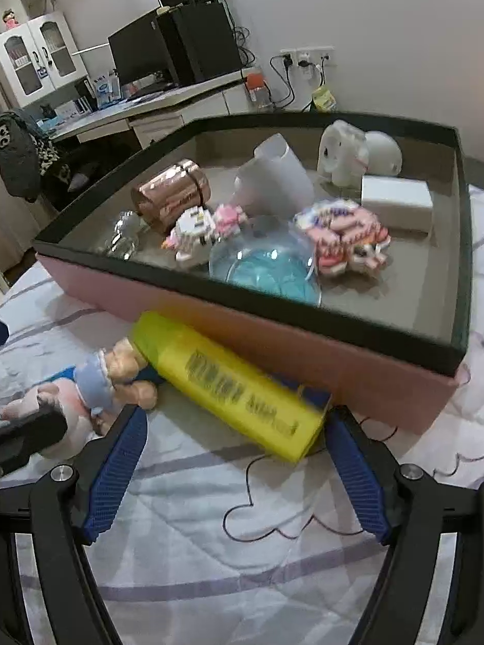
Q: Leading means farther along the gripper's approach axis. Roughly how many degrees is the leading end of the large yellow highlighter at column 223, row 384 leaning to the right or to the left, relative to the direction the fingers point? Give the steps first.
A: Ends: left column 137, row 320; right column 311, row 445
Axis, right to left (right, down, forward): x=-0.75, y=-0.43, z=0.50
Fingers: x=-0.03, y=-0.23, z=0.97
Result: 51° left.
